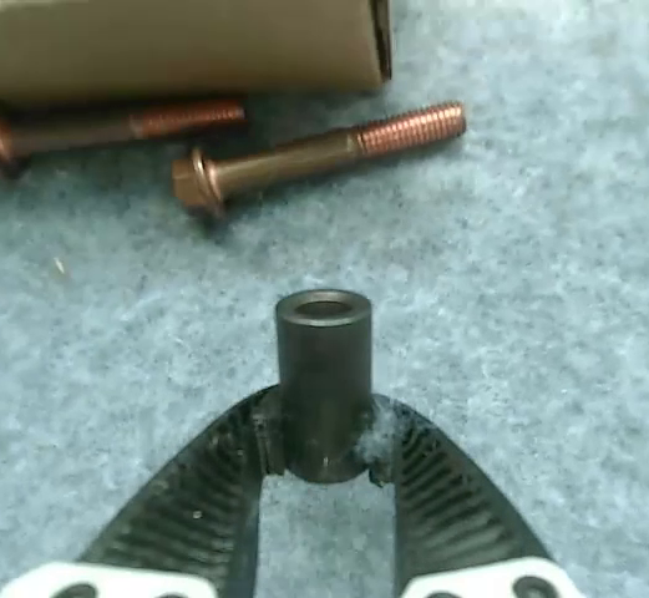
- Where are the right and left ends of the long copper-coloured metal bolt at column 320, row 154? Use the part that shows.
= column 464, row 114 and column 175, row 193
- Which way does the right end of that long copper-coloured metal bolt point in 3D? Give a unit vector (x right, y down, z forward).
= [0.96, -0.26, -0.08]
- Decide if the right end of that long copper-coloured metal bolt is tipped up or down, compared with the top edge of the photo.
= up
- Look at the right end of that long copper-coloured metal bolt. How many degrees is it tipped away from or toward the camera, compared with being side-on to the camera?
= 1 degree toward the camera
